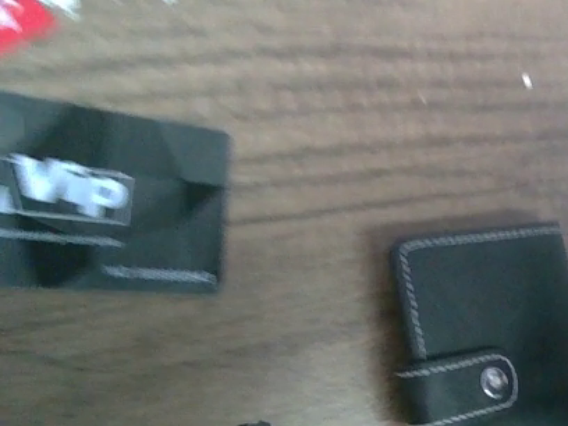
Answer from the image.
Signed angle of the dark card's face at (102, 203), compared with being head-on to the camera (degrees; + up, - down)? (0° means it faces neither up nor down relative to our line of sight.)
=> 16
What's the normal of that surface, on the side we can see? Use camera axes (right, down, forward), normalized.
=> (0.23, -0.27, -0.94)
